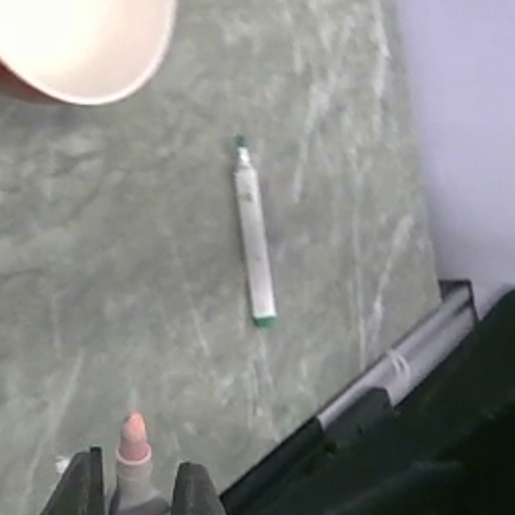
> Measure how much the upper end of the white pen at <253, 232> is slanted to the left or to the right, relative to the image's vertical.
to the left by 8°
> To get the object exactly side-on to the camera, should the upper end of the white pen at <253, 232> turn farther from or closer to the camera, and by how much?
turn it farther from the camera by 1°
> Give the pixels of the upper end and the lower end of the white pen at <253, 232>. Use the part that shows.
<240, 137> and <266, 325>
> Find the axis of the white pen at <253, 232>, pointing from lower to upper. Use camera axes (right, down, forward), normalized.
[-0.14, -0.99, -0.05]
